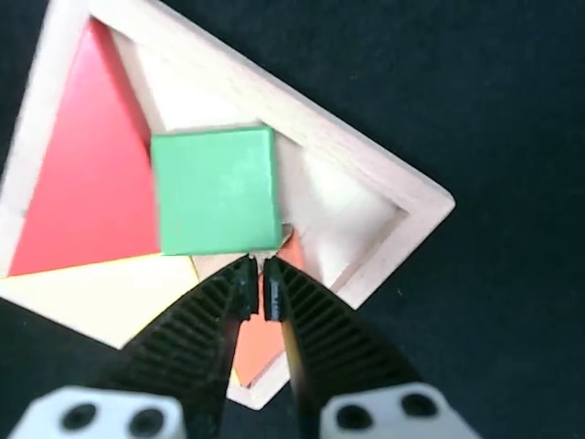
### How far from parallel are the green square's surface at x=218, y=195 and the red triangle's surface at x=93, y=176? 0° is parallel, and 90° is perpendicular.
9 degrees

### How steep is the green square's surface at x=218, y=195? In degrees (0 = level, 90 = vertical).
8 degrees

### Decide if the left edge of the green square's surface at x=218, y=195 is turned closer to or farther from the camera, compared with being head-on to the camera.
farther

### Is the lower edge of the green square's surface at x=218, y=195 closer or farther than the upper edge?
farther

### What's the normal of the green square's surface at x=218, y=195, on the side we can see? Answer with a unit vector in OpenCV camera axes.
[-0.10, 0.31, -0.95]

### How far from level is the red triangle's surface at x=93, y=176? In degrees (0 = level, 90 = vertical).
1 degree

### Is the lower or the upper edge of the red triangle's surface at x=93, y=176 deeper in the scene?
lower

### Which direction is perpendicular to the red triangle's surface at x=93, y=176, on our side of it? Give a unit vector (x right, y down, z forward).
[-0.07, 0.45, -0.89]

